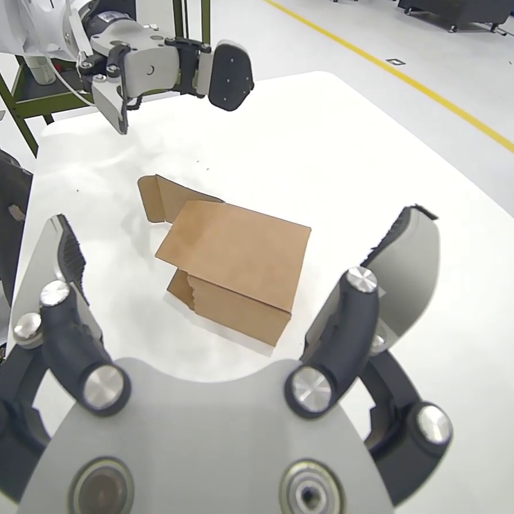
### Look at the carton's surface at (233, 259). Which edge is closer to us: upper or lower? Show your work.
Normal (right, down, forward): [0.08, -0.46, -0.88]
Result: Lower.

